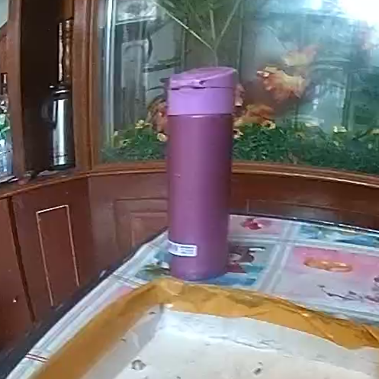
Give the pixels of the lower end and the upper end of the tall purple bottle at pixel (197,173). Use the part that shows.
(192,282) and (206,66)
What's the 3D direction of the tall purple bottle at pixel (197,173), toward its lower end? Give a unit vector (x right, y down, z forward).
x=-0.02, y=0.98, z=0.19
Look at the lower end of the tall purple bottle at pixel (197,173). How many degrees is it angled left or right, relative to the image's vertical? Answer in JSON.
{"direction": "left", "degrees": 4}
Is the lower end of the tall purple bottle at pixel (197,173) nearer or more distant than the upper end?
more distant
